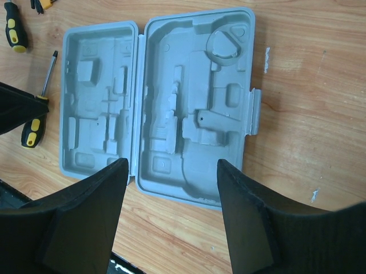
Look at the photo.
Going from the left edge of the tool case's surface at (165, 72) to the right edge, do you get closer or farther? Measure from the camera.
closer
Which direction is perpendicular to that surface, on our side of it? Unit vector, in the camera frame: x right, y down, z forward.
[-0.38, 0.03, -0.92]
